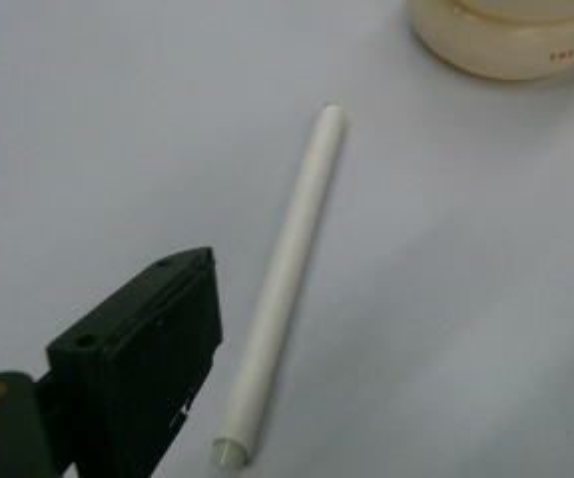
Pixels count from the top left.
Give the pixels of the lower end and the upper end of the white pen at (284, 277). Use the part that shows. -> (226, 470) and (337, 105)
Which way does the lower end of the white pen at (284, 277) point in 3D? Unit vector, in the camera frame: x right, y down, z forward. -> x=-0.28, y=0.90, z=-0.35
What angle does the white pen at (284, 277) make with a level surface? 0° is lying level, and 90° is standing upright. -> 2 deg
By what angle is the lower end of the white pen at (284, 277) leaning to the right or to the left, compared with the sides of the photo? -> to the left by 17 deg
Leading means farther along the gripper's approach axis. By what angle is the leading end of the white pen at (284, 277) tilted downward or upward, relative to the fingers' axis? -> upward by 49 deg
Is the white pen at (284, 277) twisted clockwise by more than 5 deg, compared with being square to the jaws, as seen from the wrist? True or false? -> true
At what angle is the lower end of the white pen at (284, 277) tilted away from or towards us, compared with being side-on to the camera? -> towards us by 18 deg
